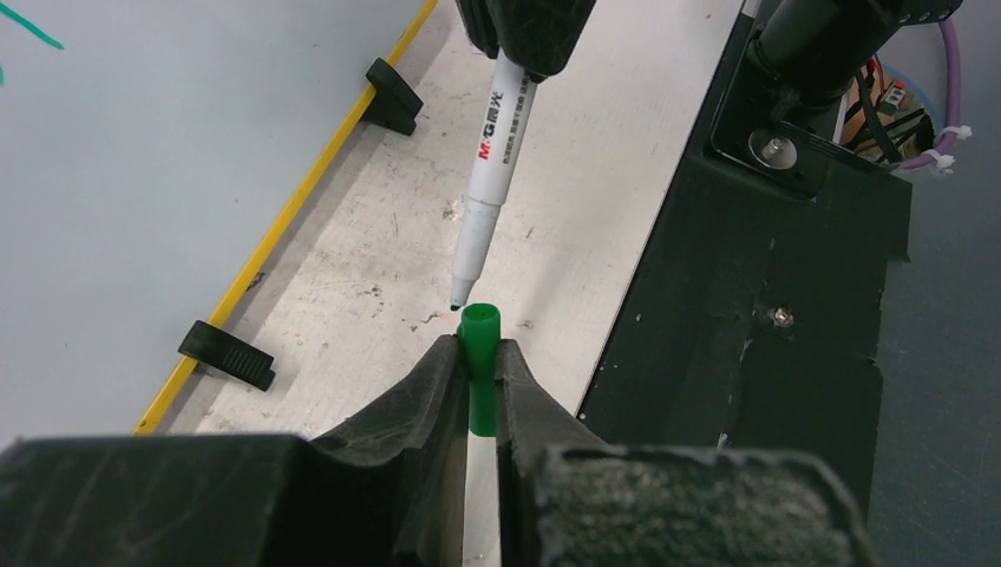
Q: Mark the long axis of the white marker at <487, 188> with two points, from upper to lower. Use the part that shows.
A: <520, 56> and <456, 311>
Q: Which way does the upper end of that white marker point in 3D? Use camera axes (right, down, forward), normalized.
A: [0.25, -0.87, -0.42]
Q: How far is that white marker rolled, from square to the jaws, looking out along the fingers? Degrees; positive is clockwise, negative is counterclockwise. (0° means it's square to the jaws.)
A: 16
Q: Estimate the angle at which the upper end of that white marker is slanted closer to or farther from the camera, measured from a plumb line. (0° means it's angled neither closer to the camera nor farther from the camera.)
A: farther from the camera by 38 deg
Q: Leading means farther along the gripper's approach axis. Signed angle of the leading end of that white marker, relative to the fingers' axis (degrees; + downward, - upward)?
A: -66
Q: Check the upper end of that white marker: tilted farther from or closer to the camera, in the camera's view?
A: closer to the camera
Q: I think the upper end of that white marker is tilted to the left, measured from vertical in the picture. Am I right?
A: nope
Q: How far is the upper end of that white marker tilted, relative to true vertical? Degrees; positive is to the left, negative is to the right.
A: -4
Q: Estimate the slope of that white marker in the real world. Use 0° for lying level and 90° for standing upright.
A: 51 deg
